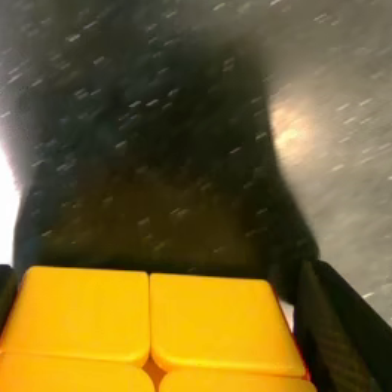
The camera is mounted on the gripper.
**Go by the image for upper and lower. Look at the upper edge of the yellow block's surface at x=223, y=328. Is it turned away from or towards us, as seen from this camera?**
away from us

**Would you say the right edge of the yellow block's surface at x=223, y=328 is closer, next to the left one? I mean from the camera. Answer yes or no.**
no

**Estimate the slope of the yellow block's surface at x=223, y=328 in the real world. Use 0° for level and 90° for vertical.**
73°

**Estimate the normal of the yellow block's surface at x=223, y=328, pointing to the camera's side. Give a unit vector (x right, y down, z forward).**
[0.12, -0.75, -0.65]

